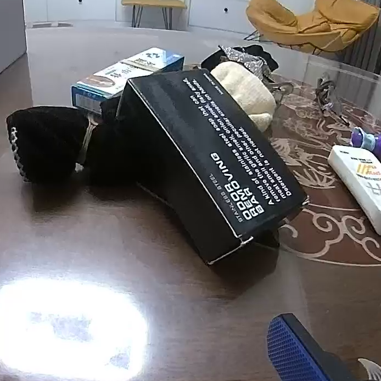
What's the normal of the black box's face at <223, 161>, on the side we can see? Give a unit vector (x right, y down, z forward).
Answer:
(0.31, -0.51, -0.80)
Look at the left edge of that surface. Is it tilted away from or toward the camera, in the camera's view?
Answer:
Toward
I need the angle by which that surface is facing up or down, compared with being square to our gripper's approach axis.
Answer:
Up by 42°
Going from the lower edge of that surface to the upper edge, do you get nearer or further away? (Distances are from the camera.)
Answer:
Further away
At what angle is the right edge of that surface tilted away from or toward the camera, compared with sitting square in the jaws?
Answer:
Away by 8°
